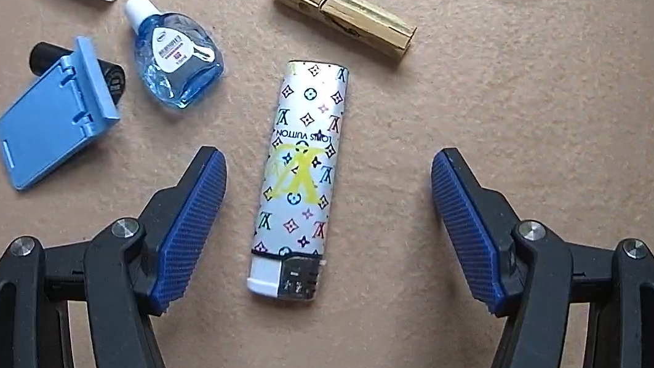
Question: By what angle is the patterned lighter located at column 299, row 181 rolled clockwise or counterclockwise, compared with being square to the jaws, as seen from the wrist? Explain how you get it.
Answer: Ends: upper column 317, row 61; lower column 282, row 299
Axis, lower to upper (right, down, forward): [0.13, -0.99, 0.09]
Fingers: [0.00, -0.56, 0.83]
Result: CW by 10°

